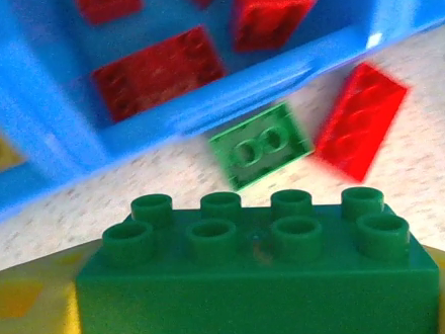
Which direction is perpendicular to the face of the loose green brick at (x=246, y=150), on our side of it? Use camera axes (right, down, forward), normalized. (0.07, -0.04, -1.00)
